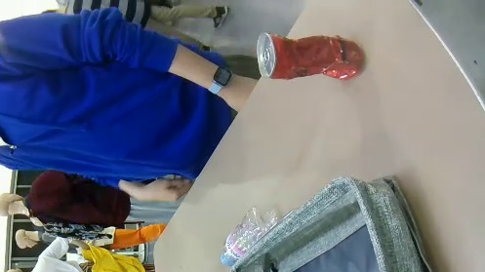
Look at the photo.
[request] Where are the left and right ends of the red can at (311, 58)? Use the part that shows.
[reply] (256, 58) and (365, 60)
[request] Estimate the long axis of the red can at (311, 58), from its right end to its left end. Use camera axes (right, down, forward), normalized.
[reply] (-0.91, 0.13, -0.38)
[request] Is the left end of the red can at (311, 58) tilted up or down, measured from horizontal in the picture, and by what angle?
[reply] up by 1°
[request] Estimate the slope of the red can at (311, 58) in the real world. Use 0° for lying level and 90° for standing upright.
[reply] 77°
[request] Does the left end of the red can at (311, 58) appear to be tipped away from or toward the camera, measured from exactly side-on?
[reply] toward
